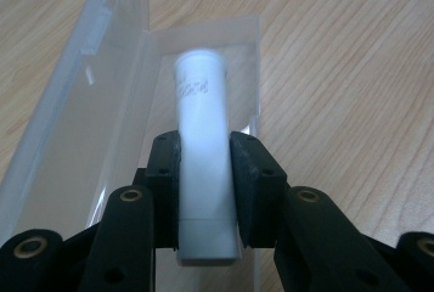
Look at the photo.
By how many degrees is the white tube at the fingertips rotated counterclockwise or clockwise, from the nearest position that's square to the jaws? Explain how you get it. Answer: Ends: upper (200, 48); lower (209, 263)
Axis, lower to upper (right, down, forward): (-0.06, -0.93, 0.37)
Fingers: (-0.13, -0.30, 0.94)
Result: 0°
